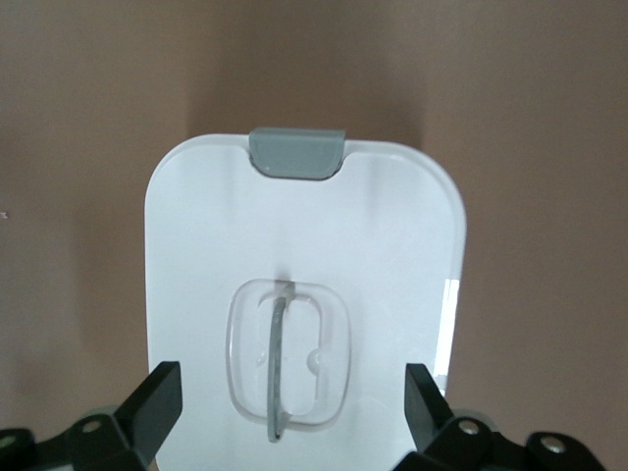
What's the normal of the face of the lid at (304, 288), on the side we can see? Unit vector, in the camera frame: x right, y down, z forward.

(-0.18, 0.25, -0.95)

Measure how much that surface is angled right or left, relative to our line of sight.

left by 13 deg

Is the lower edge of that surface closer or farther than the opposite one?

farther

